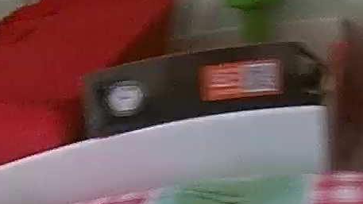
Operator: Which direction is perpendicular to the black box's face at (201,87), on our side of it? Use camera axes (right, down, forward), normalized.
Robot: x=-0.22, y=0.03, z=-0.98
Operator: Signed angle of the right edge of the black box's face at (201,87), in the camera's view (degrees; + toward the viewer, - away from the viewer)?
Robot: 11
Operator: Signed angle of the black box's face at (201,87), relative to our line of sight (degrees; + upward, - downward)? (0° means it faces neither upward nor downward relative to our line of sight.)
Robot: 0
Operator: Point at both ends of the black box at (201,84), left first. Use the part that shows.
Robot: (81,111) and (324,72)
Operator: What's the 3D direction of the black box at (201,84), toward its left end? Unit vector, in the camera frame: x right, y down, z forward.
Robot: x=-0.97, y=0.13, z=0.22
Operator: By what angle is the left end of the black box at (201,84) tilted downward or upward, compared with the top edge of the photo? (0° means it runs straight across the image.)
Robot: Downward by 9 degrees.
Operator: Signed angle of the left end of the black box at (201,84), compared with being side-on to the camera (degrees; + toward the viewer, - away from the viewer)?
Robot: -11
